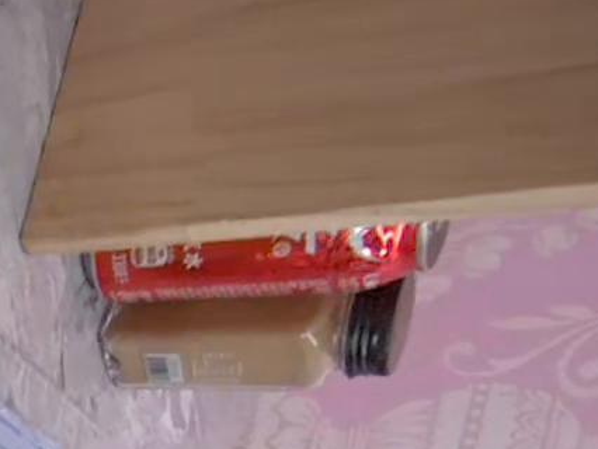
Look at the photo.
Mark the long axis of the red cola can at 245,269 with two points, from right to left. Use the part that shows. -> 442,254 and 81,281
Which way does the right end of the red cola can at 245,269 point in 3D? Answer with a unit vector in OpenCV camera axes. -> x=0.97, y=0.02, z=-0.22
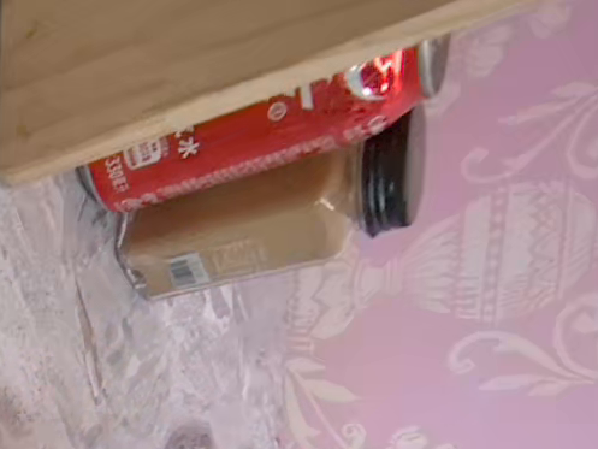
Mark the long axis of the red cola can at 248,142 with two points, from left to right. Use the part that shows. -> 86,197 and 446,74
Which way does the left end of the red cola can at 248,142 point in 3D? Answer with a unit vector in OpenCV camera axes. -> x=-0.96, y=0.13, z=0.24
